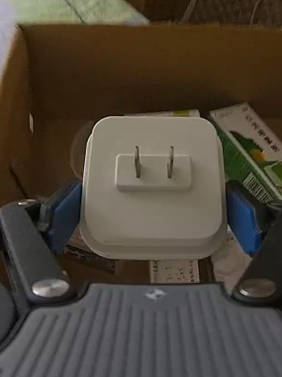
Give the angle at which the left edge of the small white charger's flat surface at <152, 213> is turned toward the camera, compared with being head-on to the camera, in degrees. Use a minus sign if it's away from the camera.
-2
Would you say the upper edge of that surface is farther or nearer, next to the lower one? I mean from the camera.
Farther.
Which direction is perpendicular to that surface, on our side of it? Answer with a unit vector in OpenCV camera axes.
(-0.06, -0.23, -0.97)
